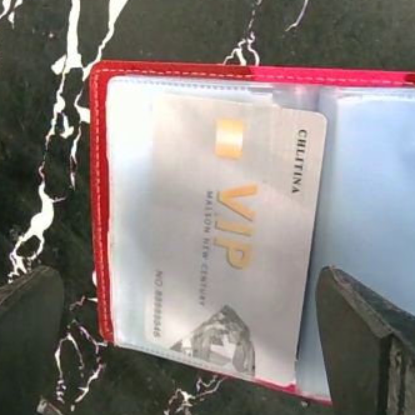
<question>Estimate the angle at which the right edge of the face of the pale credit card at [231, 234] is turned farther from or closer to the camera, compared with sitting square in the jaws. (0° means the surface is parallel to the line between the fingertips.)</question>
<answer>closer by 26°</answer>
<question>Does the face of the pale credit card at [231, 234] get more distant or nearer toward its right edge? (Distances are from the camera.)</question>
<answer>nearer</answer>
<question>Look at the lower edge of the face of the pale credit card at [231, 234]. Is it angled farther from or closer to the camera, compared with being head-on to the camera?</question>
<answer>farther</answer>
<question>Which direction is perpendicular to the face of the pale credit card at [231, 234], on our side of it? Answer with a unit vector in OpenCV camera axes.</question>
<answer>(-0.44, 0.23, -0.87)</answer>
